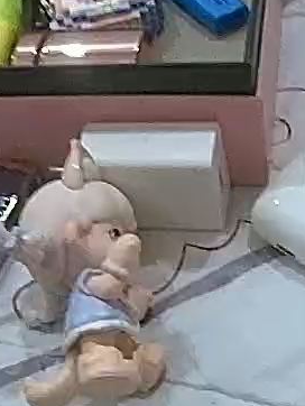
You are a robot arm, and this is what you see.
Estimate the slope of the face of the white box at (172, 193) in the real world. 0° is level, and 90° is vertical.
87°
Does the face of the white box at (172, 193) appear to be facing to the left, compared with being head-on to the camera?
Yep
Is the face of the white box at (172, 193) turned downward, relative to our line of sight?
Yep
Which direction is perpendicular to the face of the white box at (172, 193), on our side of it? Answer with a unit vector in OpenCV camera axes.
(-0.18, 0.76, -0.63)
